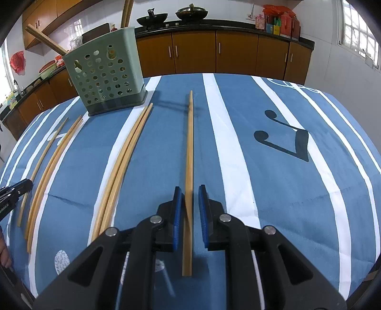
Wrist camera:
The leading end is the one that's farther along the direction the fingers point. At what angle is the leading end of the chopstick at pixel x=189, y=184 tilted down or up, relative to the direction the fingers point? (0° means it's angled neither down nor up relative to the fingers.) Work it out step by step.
Ends: upper x=191, y=90; lower x=187, y=276
Axis, lower to upper (right, down, forward): [0.01, -0.78, 0.63]
Fingers: [-0.01, -0.25, 0.97]
Result: Up by 36 degrees.
